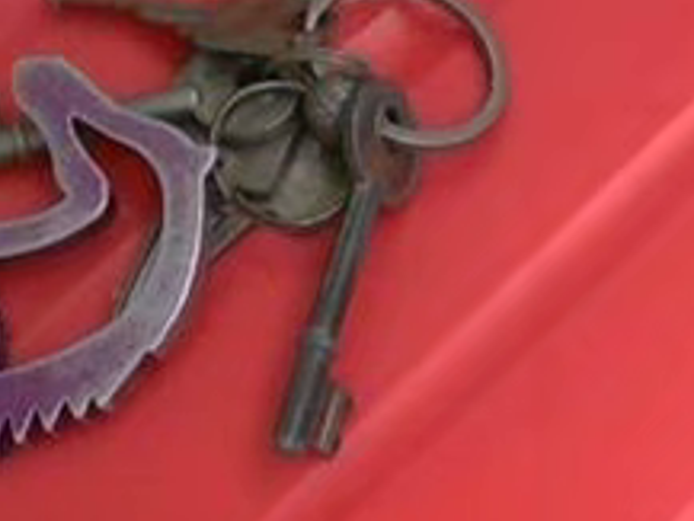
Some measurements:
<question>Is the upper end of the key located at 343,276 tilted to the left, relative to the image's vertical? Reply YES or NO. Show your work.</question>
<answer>Ends: upper 398,86; lower 293,454
Result: NO</answer>
